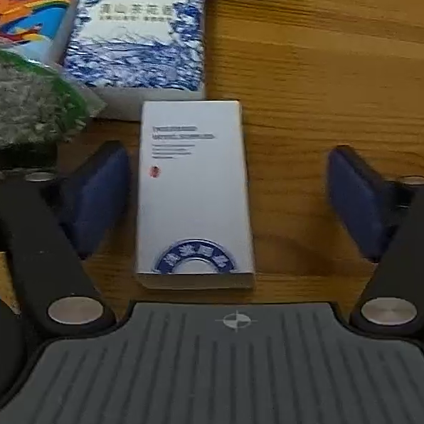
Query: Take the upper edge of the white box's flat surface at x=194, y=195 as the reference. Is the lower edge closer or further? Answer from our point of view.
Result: closer
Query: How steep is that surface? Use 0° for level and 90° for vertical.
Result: 2°
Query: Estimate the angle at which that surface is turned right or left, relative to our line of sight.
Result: 1° right
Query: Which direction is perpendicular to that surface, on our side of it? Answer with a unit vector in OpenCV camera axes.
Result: [0.05, -0.44, -0.89]
